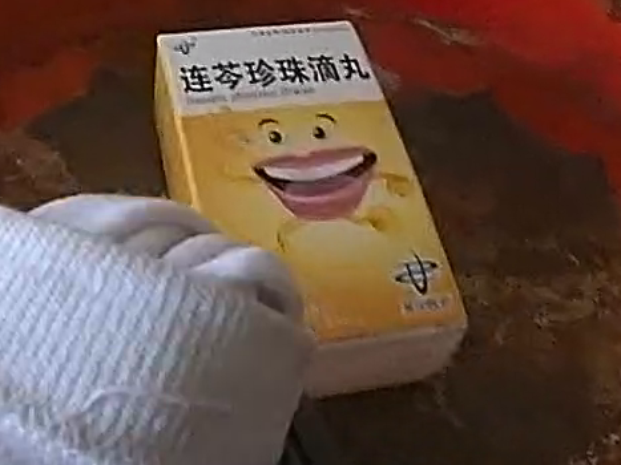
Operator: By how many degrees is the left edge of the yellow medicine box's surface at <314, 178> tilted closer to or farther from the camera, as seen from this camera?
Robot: Closer to the camera by 14 degrees.
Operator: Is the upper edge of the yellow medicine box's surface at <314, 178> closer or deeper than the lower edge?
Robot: Deeper.
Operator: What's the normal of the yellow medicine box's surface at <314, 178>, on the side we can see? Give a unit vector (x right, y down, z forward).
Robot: x=0.19, y=-0.53, z=-0.83
